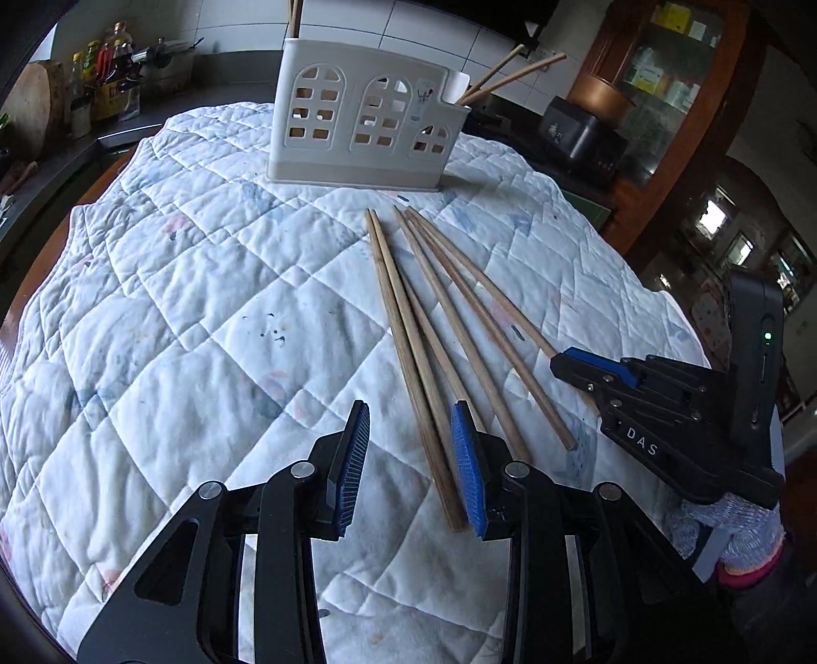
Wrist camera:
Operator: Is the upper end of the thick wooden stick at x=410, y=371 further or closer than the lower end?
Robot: further
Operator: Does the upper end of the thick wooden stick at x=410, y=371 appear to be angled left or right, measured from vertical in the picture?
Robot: left
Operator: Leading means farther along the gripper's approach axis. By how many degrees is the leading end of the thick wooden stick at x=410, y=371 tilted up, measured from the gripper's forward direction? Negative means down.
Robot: 39
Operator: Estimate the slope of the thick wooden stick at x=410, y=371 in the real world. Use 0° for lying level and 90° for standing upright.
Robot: 0°
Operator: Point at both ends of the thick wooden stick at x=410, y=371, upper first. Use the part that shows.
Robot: x=365, y=210 and x=458, y=531
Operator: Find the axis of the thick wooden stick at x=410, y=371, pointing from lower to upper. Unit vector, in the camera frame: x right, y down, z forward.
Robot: [-0.24, -0.79, 0.56]
